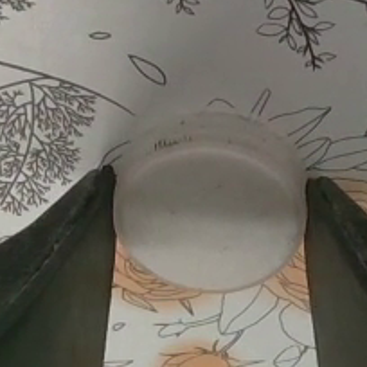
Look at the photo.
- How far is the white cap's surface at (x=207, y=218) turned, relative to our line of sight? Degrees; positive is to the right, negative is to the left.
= -2
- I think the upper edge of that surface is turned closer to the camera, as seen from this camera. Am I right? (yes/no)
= Yes
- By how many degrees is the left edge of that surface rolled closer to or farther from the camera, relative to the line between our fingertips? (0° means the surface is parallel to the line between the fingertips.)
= 0 degrees
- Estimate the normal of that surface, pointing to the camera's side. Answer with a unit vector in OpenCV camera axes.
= x=-0.05, y=0.56, z=-0.82
